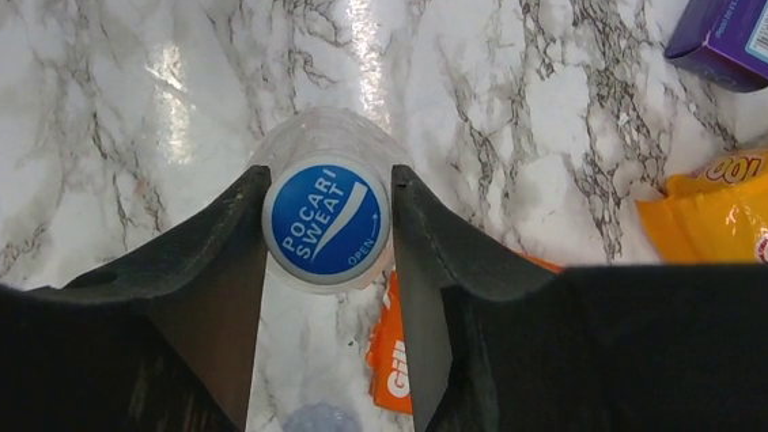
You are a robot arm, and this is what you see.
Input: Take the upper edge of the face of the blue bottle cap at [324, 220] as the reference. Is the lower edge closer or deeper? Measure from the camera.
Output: deeper
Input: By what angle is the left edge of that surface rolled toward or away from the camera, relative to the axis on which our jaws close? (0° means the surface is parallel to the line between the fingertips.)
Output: toward the camera by 4 deg
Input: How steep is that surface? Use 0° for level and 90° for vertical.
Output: 5 deg
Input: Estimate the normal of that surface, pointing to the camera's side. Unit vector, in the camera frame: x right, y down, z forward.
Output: (0.12, 0.17, -0.98)
